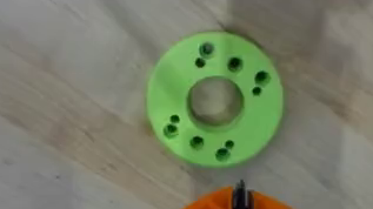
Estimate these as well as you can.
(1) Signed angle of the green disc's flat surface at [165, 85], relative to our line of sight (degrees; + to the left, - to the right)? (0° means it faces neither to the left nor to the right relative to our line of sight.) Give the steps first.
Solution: Normal (right, down, forward): x=-0.05, y=0.25, z=-0.97
Result: 6
